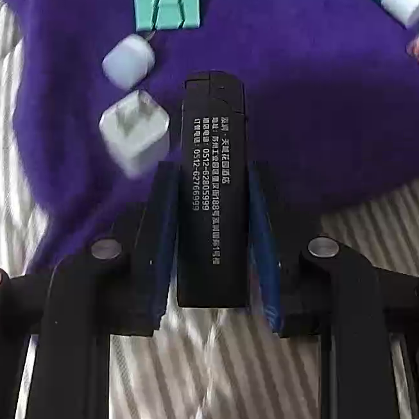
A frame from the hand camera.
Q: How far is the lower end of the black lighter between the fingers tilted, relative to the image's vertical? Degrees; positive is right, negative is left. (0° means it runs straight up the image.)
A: 1
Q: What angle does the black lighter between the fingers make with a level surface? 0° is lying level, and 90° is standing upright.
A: 7 degrees
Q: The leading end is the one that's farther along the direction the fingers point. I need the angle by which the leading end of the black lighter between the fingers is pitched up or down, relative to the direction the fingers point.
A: up by 45 degrees
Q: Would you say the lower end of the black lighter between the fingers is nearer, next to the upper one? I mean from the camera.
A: yes
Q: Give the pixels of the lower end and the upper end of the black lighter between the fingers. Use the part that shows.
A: [214, 308] and [211, 72]
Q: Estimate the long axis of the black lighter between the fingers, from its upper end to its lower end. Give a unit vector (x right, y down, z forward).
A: (0.01, 0.99, -0.17)
